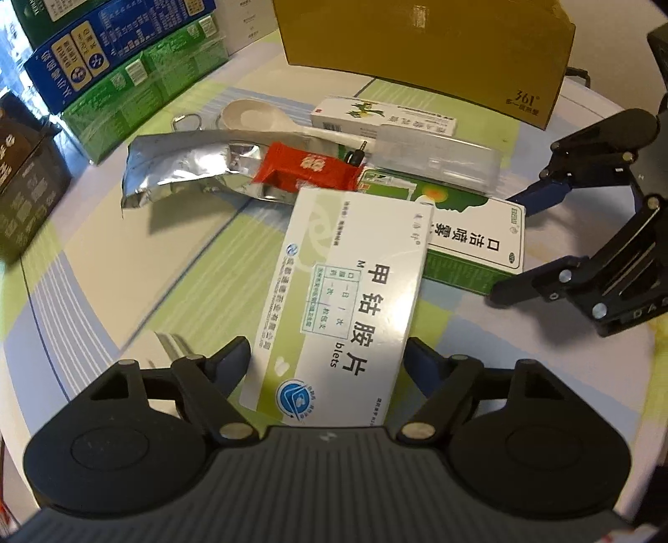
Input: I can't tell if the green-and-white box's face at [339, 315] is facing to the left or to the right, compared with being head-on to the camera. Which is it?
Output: Left
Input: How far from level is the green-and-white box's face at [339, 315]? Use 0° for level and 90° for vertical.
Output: 15°
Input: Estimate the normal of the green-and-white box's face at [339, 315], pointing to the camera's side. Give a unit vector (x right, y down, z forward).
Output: (-0.22, -0.24, -0.94)
